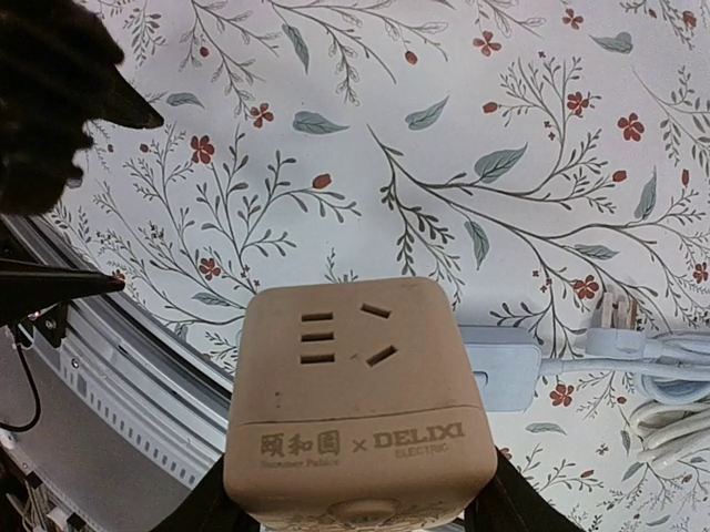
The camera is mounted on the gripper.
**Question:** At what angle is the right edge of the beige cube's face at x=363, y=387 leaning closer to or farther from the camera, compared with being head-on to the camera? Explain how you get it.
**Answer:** Normal (right, down, forward): [-0.05, -0.76, -0.65]
Result: 2° closer to the camera.

